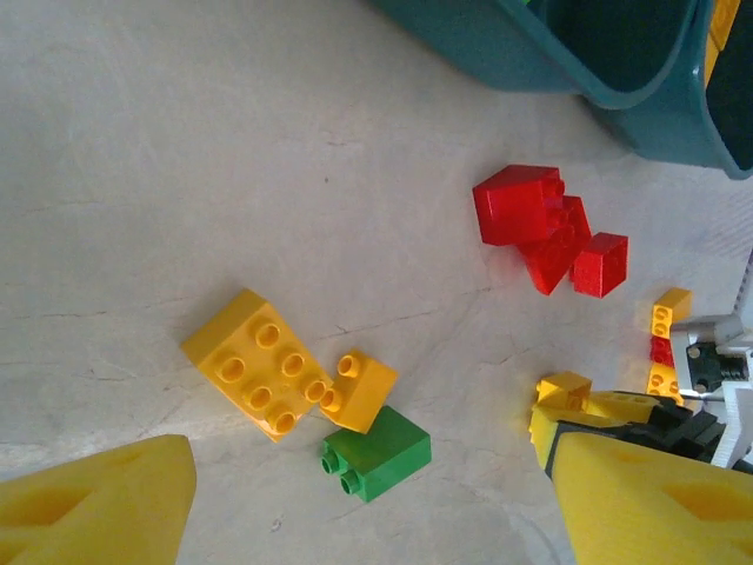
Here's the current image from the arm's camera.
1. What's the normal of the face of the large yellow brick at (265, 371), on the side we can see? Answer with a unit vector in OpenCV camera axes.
(0.62, 0.19, -0.76)
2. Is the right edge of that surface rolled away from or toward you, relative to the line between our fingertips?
Away from me
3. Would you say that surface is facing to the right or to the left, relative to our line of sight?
To the right
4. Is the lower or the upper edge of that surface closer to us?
The upper edge
